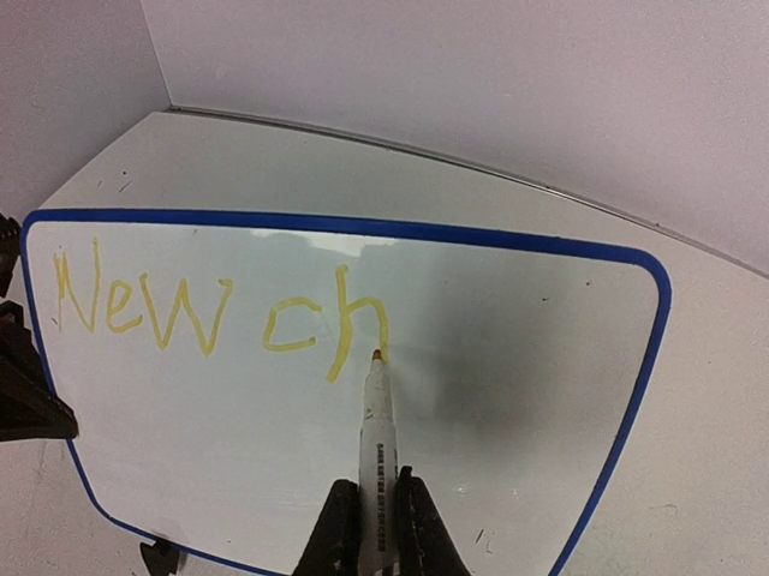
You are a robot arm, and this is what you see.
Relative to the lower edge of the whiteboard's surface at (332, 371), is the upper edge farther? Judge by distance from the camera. No.
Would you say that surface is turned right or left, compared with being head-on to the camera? Left.
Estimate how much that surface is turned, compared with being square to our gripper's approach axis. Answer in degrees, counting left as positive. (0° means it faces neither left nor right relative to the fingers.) 7
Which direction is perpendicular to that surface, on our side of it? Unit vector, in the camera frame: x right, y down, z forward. x=-0.11, y=0.28, z=-0.95
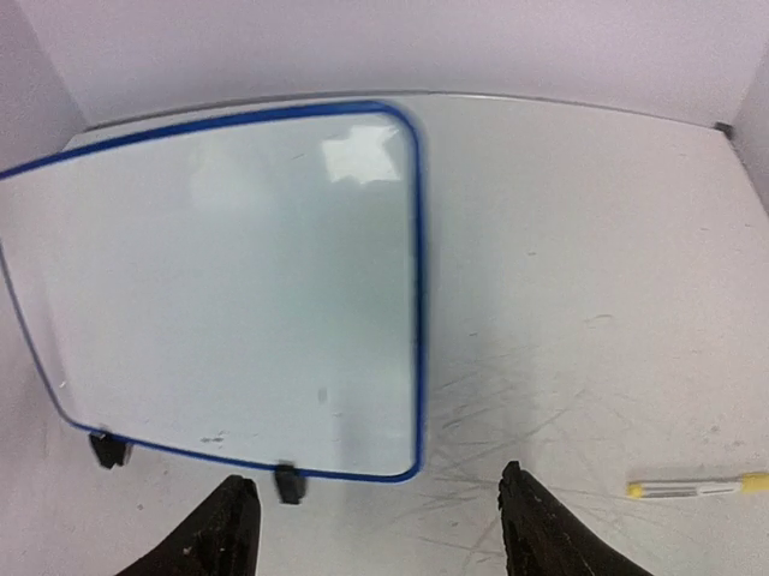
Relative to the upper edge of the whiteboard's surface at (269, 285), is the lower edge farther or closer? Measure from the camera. Farther.
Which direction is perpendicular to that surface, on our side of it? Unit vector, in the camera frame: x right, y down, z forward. x=-0.15, y=0.38, z=-0.91
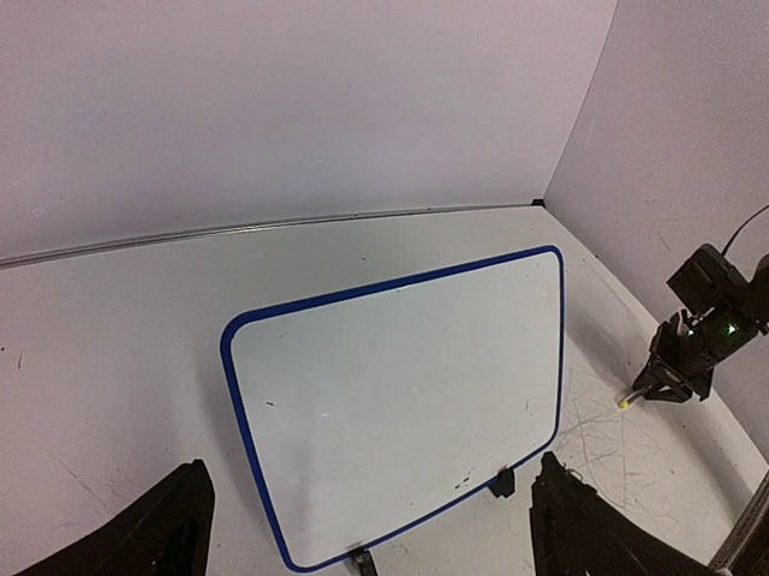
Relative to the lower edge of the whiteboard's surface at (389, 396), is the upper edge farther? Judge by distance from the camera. No.
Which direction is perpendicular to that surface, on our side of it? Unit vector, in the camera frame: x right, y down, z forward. x=0.52, y=0.11, z=-0.85
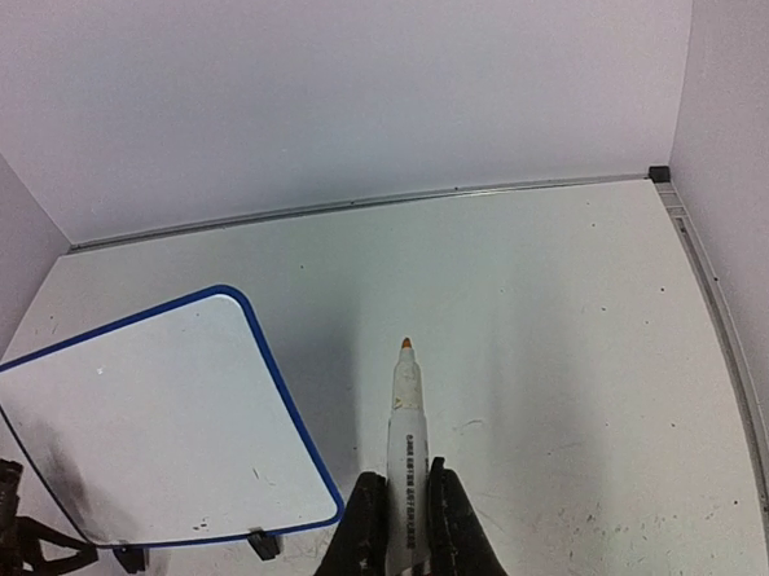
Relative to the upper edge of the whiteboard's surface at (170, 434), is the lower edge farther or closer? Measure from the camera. Farther.
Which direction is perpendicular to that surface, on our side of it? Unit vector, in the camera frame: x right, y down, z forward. x=0.02, y=0.23, z=-0.97
